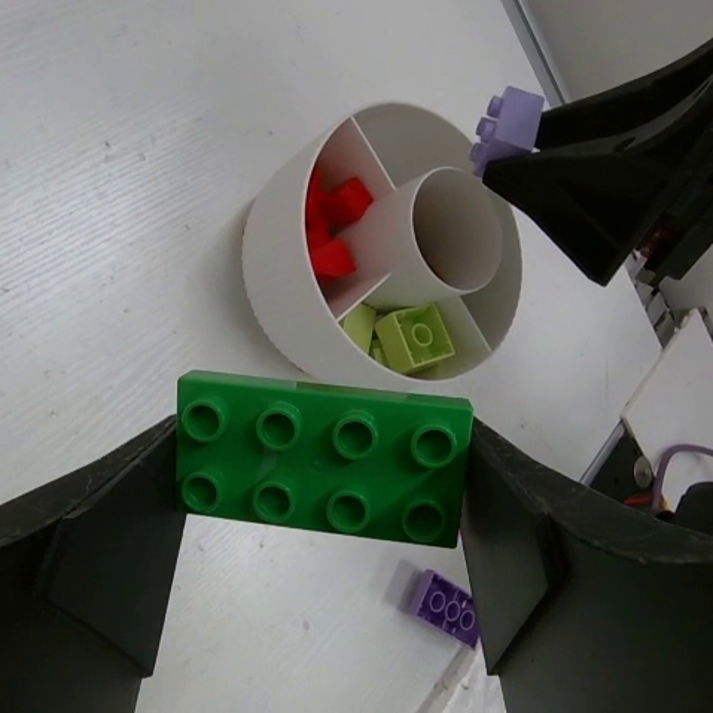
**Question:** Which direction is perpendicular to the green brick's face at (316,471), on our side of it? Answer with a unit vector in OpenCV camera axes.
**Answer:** x=-0.07, y=0.11, z=-0.99

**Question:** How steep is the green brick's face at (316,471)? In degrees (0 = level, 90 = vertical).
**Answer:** 40°

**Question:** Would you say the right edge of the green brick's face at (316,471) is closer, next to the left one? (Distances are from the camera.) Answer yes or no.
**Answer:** Yes

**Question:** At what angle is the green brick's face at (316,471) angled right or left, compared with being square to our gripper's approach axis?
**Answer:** 8° left

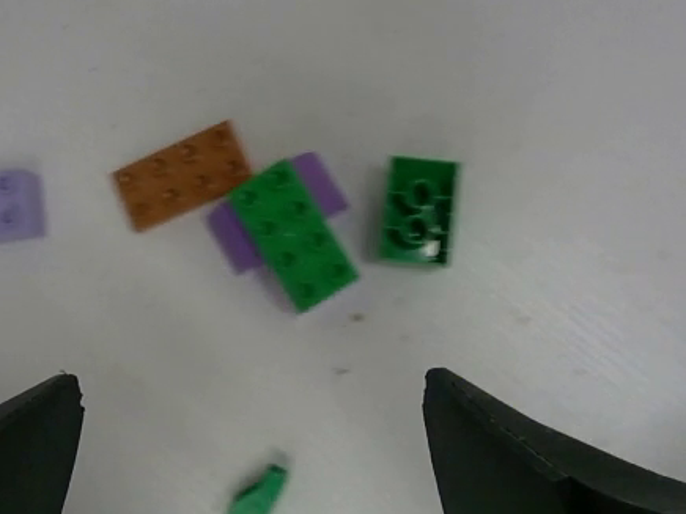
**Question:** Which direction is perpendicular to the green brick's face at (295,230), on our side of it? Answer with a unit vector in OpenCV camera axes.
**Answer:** x=0.03, y=-0.07, z=-1.00

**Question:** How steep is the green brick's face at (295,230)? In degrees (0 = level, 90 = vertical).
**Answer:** 1°

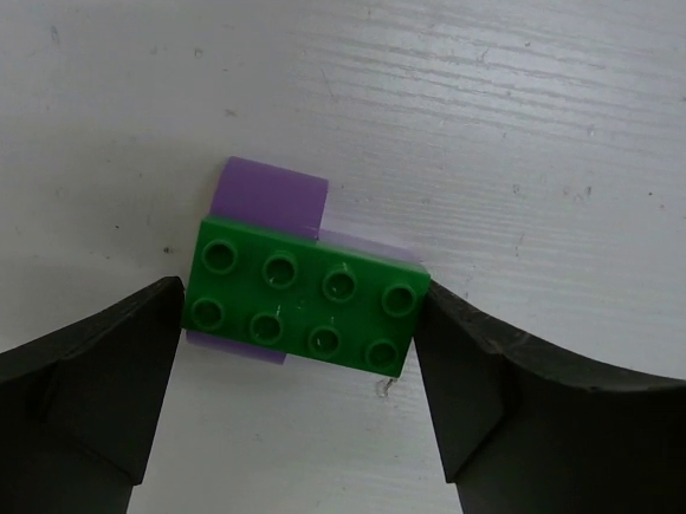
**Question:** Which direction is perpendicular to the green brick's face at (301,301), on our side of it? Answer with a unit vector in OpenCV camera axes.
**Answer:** x=0.06, y=0.23, z=-0.97

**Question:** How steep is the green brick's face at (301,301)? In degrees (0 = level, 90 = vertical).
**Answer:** 1°

